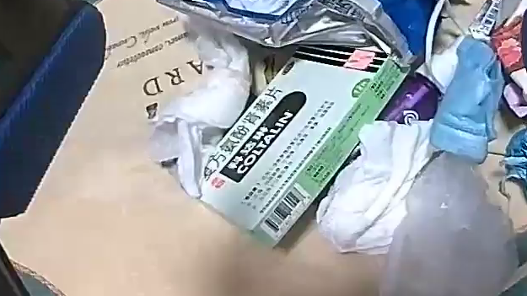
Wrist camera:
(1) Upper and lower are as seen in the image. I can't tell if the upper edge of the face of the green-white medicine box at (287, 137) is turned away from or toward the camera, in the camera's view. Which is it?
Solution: Away.
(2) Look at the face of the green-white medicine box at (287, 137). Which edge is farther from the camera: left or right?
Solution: The left edge.
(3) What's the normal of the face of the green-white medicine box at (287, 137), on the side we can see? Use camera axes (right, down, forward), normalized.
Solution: [-0.53, -0.59, -0.61]
